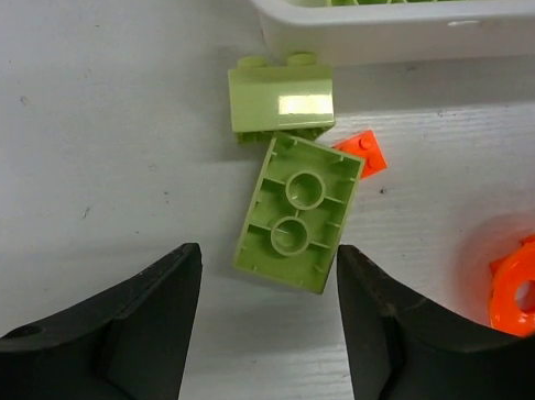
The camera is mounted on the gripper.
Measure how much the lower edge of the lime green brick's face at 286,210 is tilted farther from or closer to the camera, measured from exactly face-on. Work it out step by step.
Normal (right, down, forward): (0.03, -0.08, -1.00)
Result: 3 deg closer
